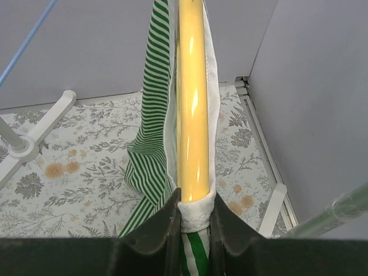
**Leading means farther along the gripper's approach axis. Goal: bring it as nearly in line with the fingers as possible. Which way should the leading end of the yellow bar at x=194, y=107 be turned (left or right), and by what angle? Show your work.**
Ends: upper x=192, y=0; lower x=196, y=201
Axis, lower to upper (right, down, forward): (-0.01, -0.98, 0.21)
Fingers: (0.04, -0.71, 0.71)
Result: turn it right by 1°

